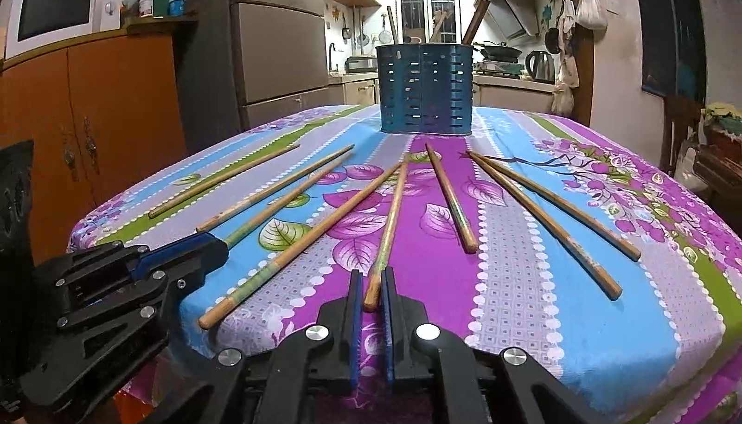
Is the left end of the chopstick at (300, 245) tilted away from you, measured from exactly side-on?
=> Nope
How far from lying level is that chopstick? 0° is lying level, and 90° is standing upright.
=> 0 degrees
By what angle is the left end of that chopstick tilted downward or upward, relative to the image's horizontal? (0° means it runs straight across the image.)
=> Down by 39 degrees
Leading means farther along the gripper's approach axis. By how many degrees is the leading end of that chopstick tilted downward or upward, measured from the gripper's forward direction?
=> Up by 13 degrees
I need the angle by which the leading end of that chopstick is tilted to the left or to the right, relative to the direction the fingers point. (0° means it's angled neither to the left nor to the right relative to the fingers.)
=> Right by 28 degrees
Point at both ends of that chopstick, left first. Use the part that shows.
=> (201, 327) and (401, 163)
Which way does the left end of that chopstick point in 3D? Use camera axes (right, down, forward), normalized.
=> [-0.46, 0.44, -0.77]
